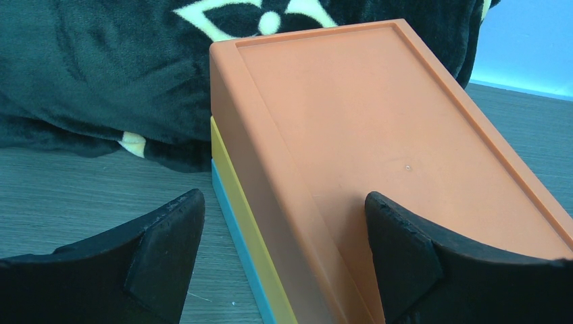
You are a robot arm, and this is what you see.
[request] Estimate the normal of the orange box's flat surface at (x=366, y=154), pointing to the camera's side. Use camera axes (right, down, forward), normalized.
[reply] (0.19, -0.49, -0.85)
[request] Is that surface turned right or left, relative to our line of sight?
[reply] right
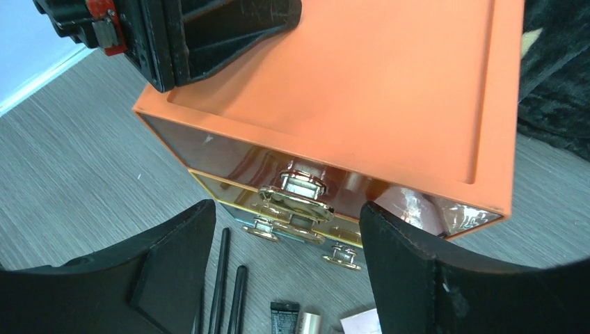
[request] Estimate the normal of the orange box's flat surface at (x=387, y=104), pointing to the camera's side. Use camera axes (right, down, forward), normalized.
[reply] (-0.04, -0.41, -0.91)
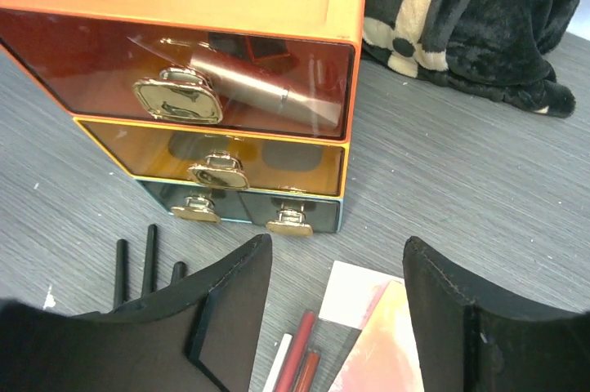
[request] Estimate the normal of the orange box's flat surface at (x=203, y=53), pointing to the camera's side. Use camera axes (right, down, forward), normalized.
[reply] (-0.14, 0.89, -0.43)
